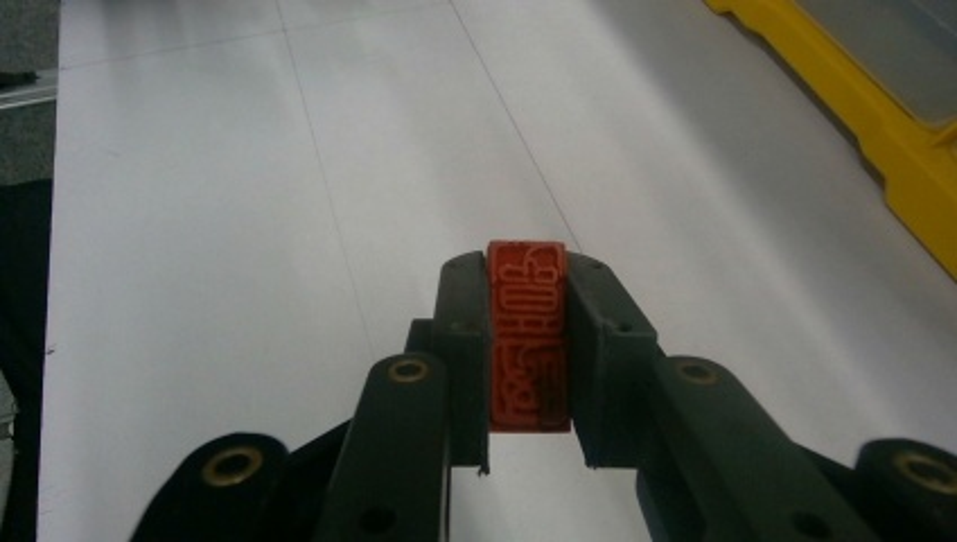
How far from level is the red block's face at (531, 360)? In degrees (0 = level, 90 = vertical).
17 deg
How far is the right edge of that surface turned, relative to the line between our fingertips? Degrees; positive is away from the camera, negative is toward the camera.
2
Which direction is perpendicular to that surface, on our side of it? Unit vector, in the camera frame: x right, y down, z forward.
x=0.04, y=-0.18, z=-0.98
